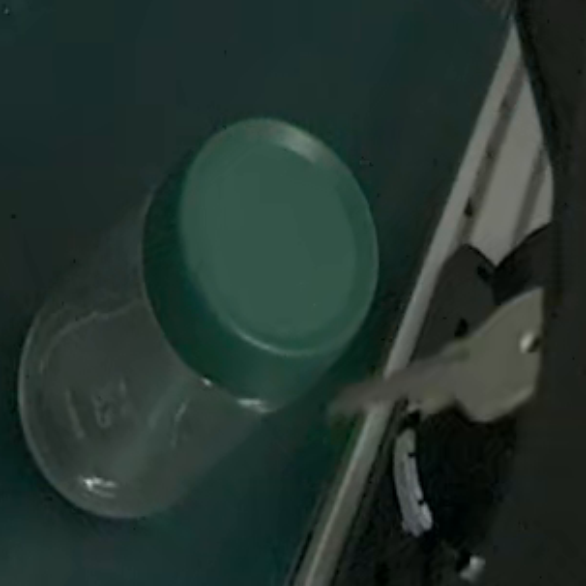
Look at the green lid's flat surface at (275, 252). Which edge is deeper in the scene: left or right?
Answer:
Right
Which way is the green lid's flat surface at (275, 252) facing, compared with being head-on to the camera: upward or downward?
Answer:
Up
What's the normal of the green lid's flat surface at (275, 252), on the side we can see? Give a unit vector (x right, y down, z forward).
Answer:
(0.54, -0.40, -0.74)
